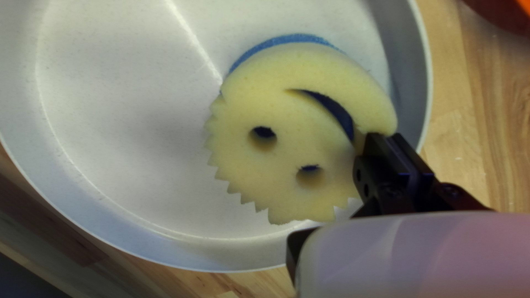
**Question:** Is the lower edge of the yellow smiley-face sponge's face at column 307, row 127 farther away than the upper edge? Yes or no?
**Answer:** yes

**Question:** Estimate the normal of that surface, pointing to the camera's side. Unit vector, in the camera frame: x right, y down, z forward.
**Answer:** (-0.17, 0.50, -0.85)

